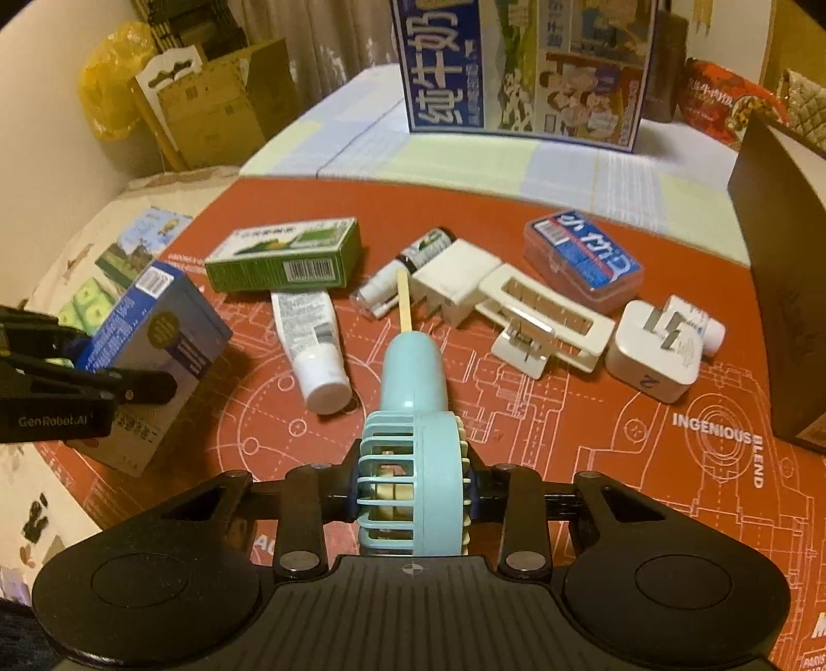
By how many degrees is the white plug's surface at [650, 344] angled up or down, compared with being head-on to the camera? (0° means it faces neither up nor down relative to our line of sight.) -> 37° up
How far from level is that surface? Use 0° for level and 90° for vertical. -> 1°
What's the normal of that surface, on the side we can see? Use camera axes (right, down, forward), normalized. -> [-0.13, -0.58, -0.81]
